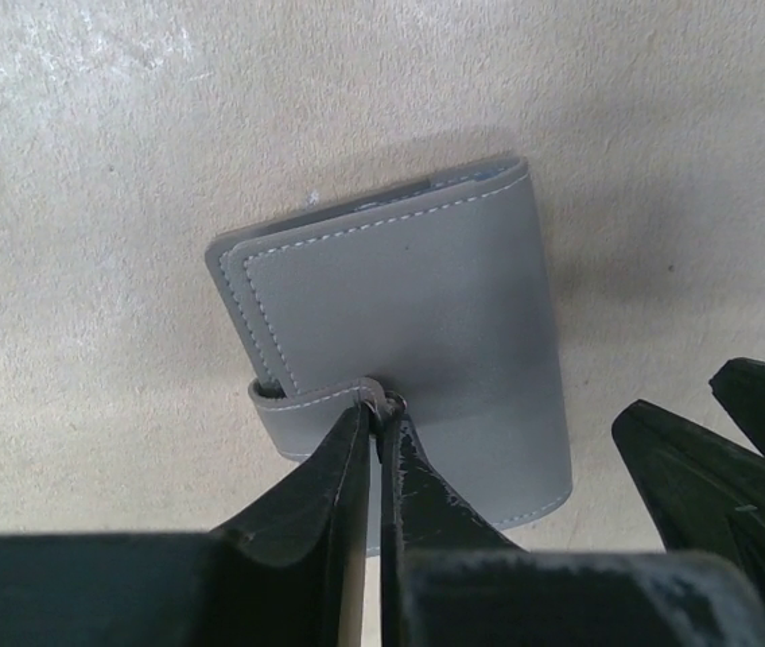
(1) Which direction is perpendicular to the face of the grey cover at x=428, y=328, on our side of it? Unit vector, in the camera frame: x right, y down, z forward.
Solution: x=0.10, y=0.45, z=-0.89
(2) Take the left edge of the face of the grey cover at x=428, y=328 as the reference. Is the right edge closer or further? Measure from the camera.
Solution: further
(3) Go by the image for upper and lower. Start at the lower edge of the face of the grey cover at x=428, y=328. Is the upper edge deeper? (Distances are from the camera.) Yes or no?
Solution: no
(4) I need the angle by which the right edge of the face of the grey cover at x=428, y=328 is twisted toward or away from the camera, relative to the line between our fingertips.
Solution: 8° away from the camera
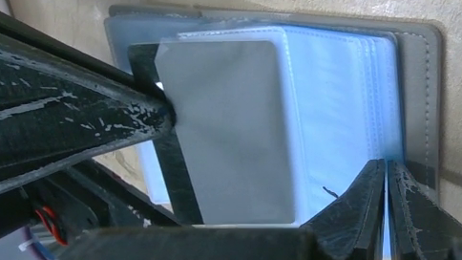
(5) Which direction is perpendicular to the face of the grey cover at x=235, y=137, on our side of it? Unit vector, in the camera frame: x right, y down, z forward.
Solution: x=-0.28, y=0.44, z=-0.85
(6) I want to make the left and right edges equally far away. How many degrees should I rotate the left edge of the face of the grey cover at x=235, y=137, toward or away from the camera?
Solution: turn it 18° toward the camera
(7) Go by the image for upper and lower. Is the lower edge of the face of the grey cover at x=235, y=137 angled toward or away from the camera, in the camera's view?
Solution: away from the camera
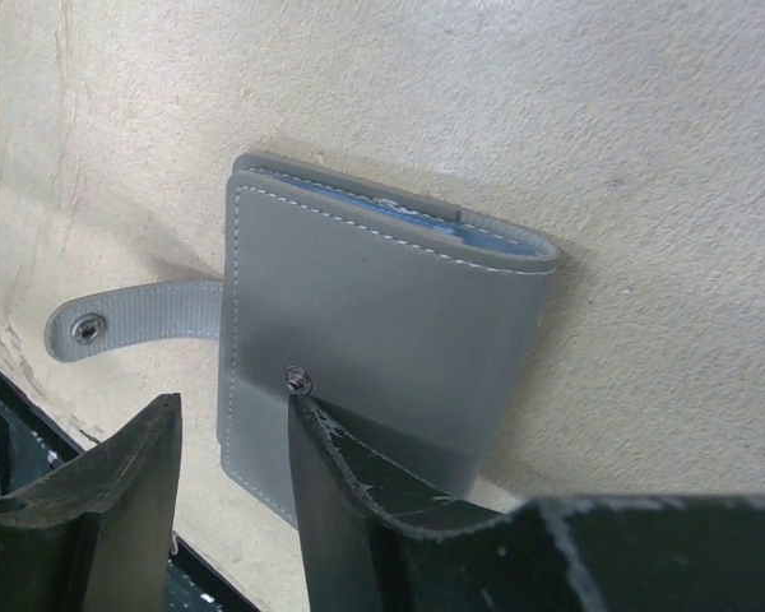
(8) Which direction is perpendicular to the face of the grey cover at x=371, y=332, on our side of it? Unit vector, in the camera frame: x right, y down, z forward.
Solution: x=-0.47, y=0.35, z=-0.81
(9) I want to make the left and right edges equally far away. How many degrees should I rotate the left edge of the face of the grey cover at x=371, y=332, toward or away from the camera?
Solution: turn it 32° toward the camera
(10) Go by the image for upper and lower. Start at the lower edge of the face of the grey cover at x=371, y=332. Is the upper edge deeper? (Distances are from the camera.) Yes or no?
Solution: no
